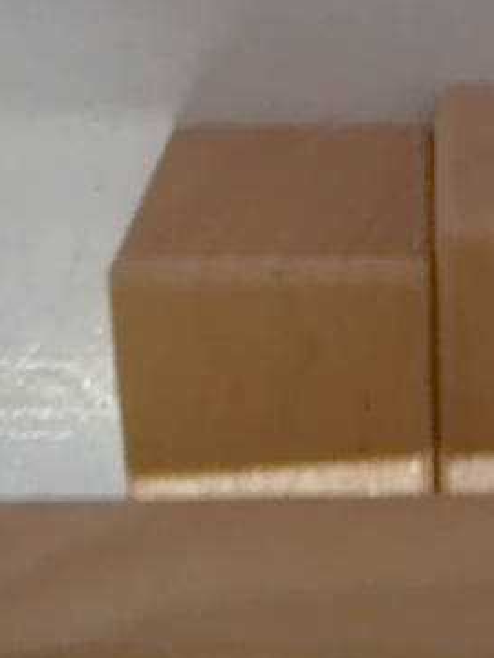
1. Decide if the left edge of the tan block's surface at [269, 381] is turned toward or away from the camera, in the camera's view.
Away
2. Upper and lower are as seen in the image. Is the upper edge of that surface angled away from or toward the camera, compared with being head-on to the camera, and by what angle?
Toward by 33°
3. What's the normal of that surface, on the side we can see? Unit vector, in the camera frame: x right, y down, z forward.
(-0.14, 0.51, -0.85)
